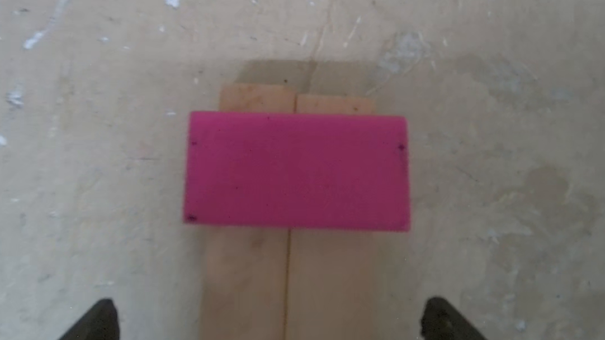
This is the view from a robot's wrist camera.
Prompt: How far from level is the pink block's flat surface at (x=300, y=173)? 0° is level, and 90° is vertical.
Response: 1°

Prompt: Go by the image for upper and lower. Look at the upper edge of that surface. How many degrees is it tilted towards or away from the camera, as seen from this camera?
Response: 1° away from the camera

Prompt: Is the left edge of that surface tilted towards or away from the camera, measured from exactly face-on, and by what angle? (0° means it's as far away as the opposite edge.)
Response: 3° towards the camera

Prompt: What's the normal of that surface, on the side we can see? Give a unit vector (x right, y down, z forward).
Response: [0.06, -0.03, -1.00]

